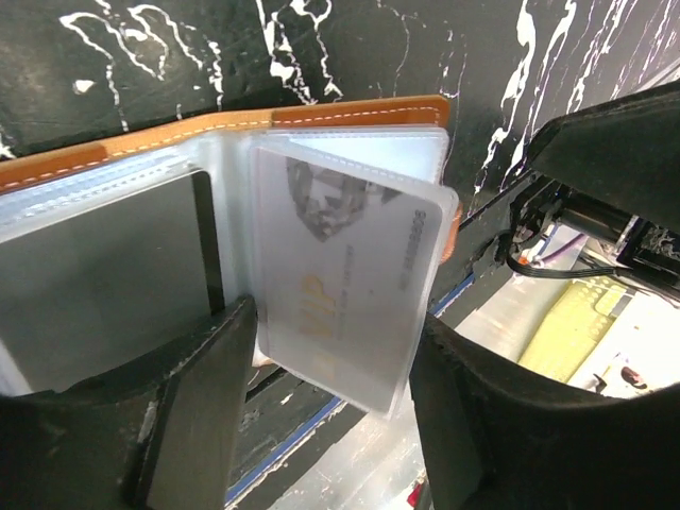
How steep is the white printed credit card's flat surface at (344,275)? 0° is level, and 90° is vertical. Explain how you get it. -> Normal (right, down, forward): [-0.42, 0.52, -0.74]
Up: [0.69, 0.47, -0.54]
Result: 69°.
